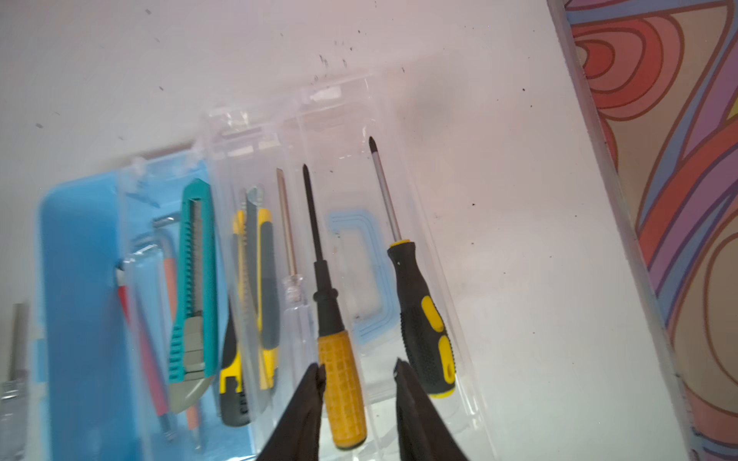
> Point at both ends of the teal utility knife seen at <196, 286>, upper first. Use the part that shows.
<198, 179> and <195, 408>
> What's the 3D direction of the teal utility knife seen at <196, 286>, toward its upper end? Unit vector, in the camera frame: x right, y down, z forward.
x=-0.16, y=-0.96, z=0.25
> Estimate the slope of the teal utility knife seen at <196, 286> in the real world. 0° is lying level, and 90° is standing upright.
4°
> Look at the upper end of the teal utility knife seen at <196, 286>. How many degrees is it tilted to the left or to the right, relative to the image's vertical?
1° to the right
